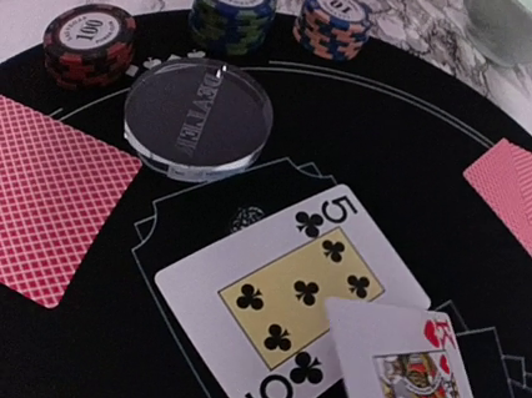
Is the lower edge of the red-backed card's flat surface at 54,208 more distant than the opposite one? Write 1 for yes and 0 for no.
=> 0
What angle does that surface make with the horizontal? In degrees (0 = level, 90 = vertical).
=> 0 degrees
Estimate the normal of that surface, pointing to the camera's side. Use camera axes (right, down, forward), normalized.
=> [0.27, -0.53, -0.81]
